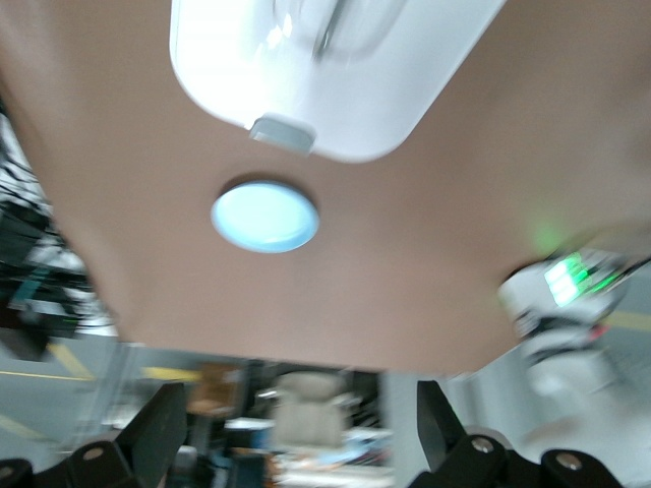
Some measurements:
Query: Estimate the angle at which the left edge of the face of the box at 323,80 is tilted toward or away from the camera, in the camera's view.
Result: Away by 1 degree.
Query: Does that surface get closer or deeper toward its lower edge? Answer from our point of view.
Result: Deeper.
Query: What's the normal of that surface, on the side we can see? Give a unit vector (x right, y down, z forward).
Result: x=-0.01, y=0.78, z=-0.62
